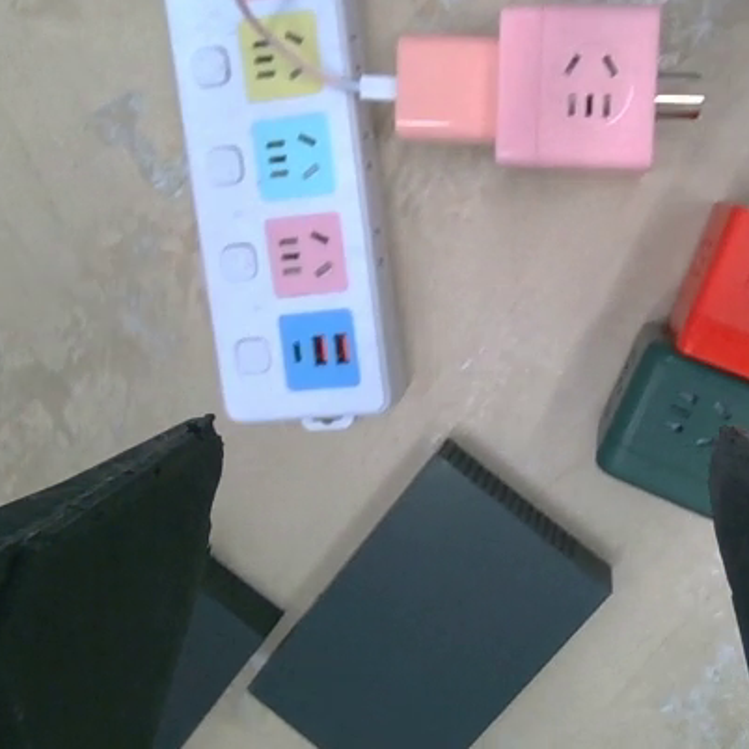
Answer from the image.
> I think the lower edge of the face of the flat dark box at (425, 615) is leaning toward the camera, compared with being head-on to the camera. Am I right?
no
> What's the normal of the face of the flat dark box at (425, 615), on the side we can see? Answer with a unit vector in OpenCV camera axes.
[-0.29, 0.22, -0.93]
